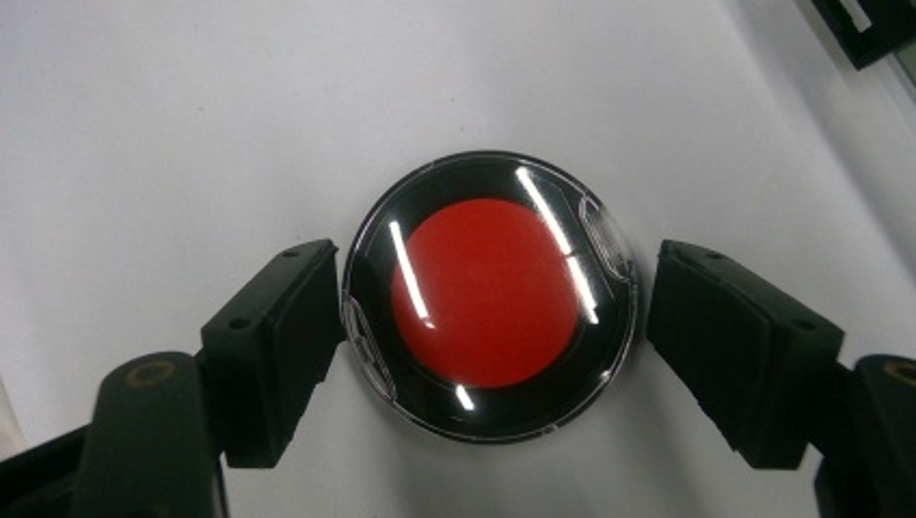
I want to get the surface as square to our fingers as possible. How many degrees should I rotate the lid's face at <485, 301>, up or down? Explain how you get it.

Normal (right, down, forward): x=-0.06, y=-0.06, z=-1.00
Fingers: x=-0.01, y=-0.29, z=0.96
Result: Turn it down by 21°.

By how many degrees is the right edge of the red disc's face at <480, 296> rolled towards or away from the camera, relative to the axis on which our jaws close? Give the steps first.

Normal (right, down, forward): x=-0.06, y=-0.07, z=-1.00
Line between the fingertips: x=1.00, y=0.01, z=0.01
Result: Towards by 4°.

